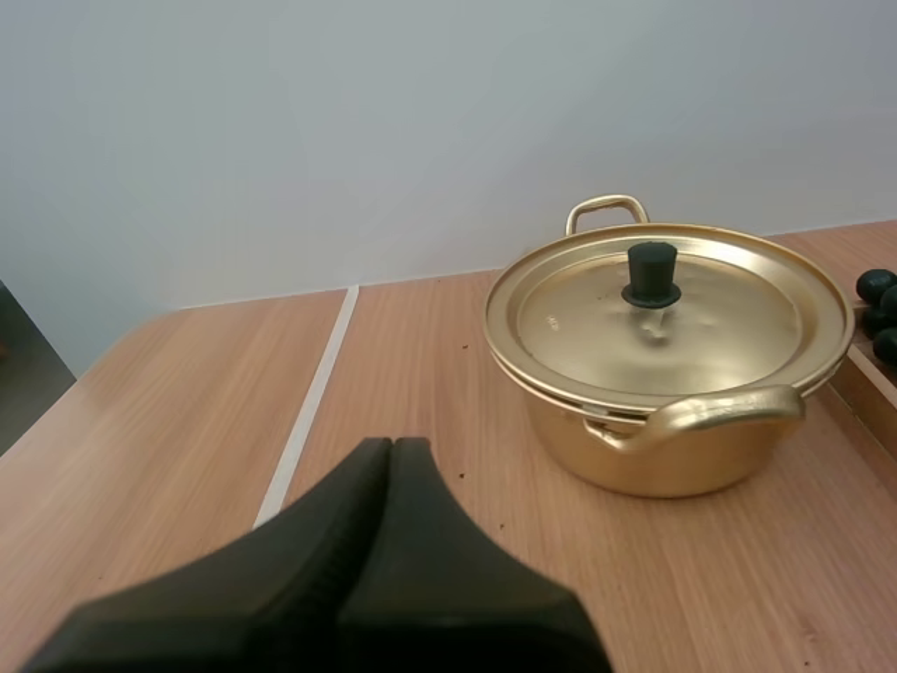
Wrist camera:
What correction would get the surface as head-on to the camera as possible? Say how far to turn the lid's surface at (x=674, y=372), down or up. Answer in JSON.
{"turn": "down", "degrees": 52}

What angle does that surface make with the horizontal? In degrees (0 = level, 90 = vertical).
1°.

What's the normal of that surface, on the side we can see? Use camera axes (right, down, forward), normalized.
(-0.18, -0.82, -0.54)

